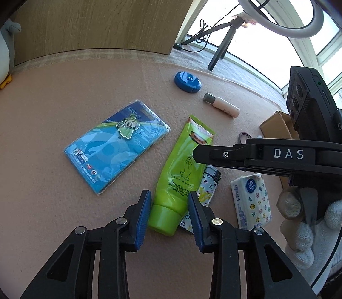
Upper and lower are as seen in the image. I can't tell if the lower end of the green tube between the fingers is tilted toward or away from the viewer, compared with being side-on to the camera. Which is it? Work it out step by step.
Ends: lower (x=158, y=232); upper (x=199, y=117)
Axis, upper to lower (right, down, forward): [-0.33, 0.71, -0.63]
Result: Toward

